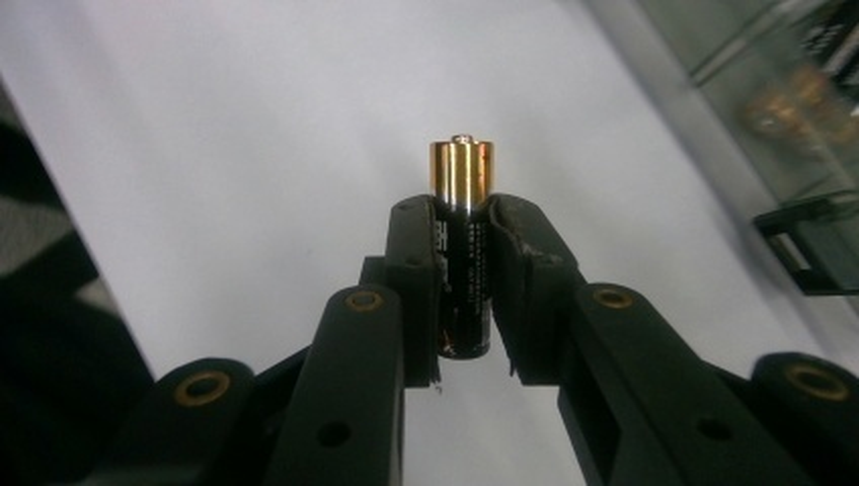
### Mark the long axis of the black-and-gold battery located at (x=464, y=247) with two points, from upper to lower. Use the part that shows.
(x=462, y=136) and (x=465, y=359)

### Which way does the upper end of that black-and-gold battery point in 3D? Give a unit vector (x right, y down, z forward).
x=-0.02, y=-0.99, z=-0.14

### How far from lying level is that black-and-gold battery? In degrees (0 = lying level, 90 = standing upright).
10°

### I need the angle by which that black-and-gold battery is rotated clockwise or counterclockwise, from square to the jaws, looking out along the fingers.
2° CCW

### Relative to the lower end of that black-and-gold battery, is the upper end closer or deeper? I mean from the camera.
closer

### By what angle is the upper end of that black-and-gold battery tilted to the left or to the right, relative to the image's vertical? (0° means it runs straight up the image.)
1° left

